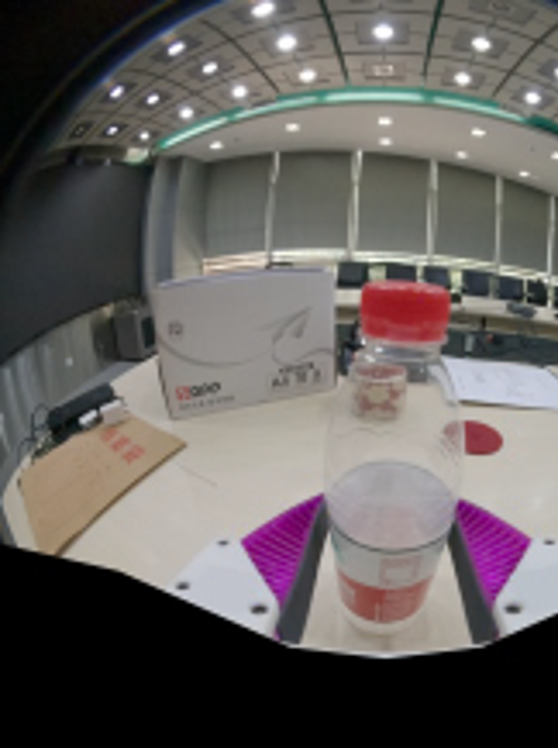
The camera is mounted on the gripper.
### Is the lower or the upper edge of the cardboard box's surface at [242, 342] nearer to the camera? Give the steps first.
Normal (right, down, forward): [0.23, 0.35, -0.91]
Result: Upper.

